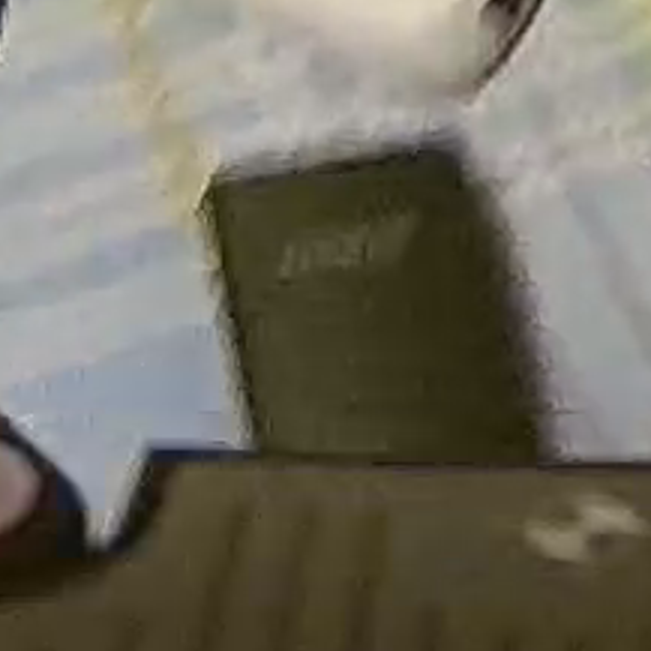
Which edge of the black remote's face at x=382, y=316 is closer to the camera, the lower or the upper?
the lower edge

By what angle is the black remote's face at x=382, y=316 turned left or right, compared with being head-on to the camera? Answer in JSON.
{"direction": "left", "degrees": 4}

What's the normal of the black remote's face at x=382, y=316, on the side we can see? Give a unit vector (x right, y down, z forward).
x=-0.08, y=-0.35, z=-0.93

